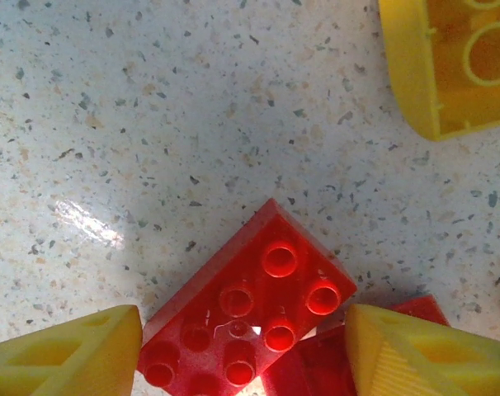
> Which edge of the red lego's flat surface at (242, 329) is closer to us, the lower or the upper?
upper
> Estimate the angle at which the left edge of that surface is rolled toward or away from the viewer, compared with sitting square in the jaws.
away by 5 degrees
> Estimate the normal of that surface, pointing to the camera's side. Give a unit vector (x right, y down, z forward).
[-0.06, 0.21, -0.98]
